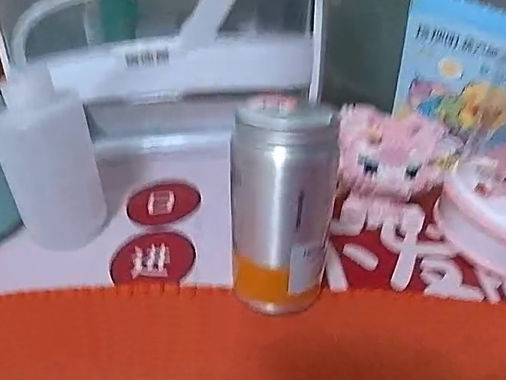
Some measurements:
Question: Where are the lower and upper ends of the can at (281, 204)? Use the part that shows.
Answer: (277, 314) and (282, 96)

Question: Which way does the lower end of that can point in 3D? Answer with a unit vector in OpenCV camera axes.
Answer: x=0.01, y=0.91, z=0.41

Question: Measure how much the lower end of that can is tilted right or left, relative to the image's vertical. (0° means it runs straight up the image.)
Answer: Left by 1 deg

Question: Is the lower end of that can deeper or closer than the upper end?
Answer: Deeper

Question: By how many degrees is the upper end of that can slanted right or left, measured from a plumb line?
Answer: Left by 2 deg

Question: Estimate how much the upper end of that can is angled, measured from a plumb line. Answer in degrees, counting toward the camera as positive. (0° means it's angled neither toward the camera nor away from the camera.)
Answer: -8

